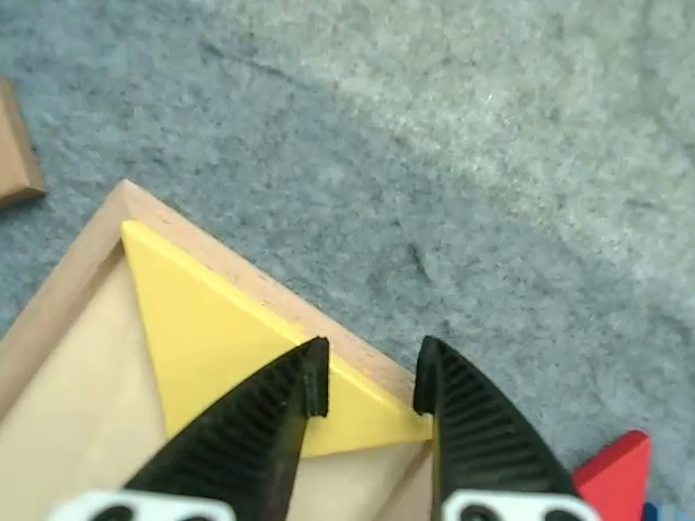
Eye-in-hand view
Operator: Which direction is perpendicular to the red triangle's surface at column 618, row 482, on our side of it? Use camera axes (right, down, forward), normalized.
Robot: (-0.02, 0.01, -1.00)
